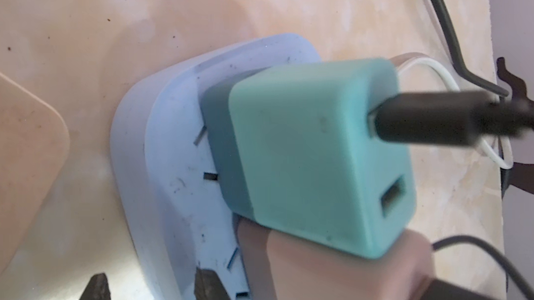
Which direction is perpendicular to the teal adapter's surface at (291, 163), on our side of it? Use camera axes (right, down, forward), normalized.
(-0.58, 0.39, -0.72)

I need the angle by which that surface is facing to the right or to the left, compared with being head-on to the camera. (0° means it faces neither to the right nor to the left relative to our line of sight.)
36 degrees to the left

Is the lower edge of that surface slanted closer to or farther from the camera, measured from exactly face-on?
farther from the camera

